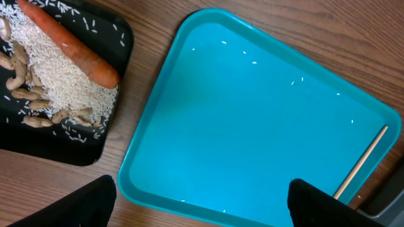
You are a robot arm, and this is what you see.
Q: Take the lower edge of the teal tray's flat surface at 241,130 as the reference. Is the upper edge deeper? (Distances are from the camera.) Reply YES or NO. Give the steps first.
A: Normal (right, down, forward): x=0.15, y=0.32, z=-0.93
Result: NO
